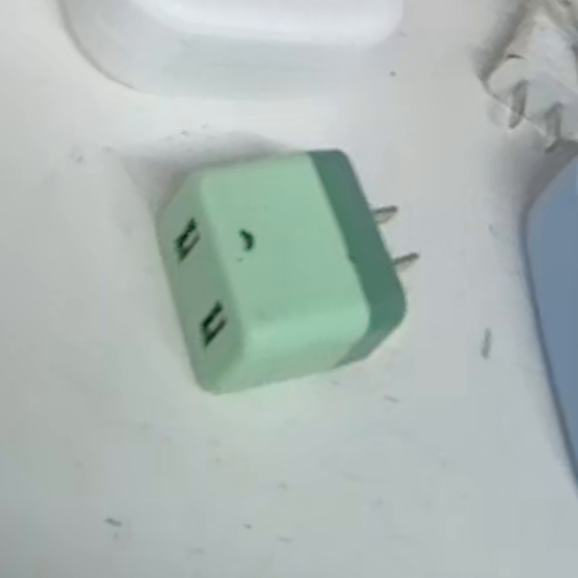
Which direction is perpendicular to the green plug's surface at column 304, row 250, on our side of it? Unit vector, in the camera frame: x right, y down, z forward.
[0.43, -0.42, -0.80]
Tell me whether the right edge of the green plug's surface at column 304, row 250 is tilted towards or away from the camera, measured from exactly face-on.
Away.
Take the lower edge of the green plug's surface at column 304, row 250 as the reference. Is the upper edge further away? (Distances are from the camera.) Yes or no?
Yes.
